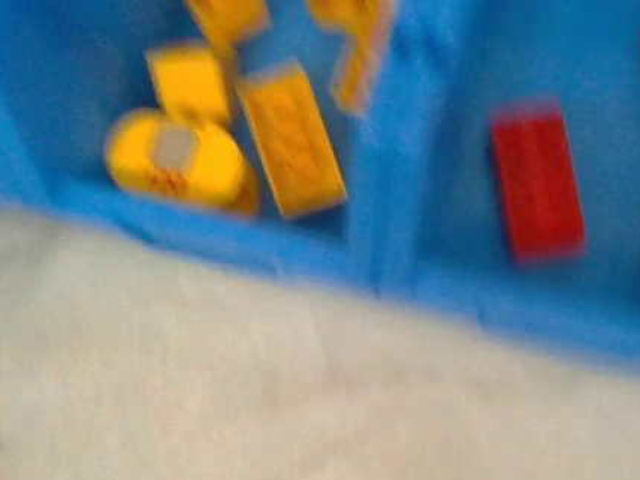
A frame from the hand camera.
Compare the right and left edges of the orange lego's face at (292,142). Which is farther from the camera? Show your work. Normal (right, down, forward): [-0.19, -0.29, -0.94]
Result: the left edge
